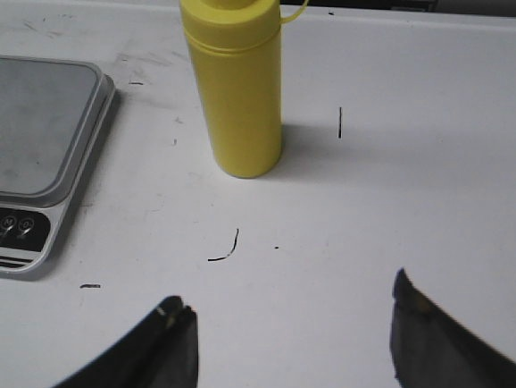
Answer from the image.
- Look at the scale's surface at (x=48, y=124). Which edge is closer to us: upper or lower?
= the lower edge
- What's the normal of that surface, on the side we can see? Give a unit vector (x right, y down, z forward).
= (-0.02, -0.49, -0.87)
